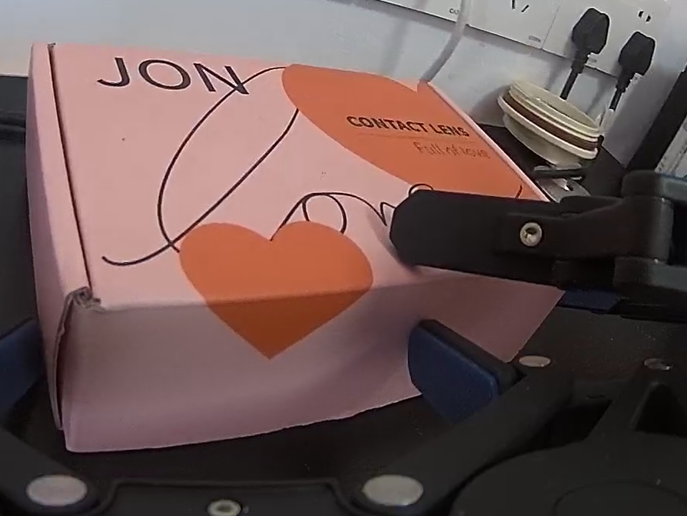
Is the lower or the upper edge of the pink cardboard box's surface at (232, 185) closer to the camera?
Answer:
lower
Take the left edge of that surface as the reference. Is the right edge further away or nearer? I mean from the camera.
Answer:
further away
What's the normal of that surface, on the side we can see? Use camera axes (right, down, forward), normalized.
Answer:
x=0.34, y=-0.68, z=-0.64
